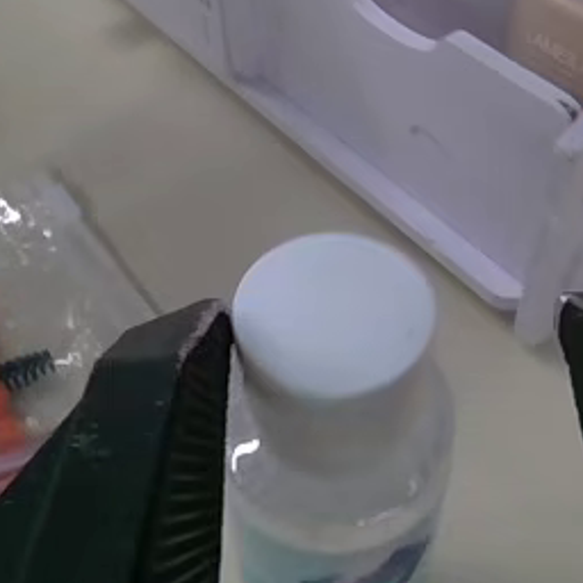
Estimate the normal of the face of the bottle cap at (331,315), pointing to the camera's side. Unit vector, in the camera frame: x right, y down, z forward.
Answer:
[-0.15, -0.61, -0.78]
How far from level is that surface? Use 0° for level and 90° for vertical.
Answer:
5°.
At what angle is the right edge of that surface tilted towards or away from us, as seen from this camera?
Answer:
8° towards.
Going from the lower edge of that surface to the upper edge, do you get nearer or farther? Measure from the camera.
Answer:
Farther.
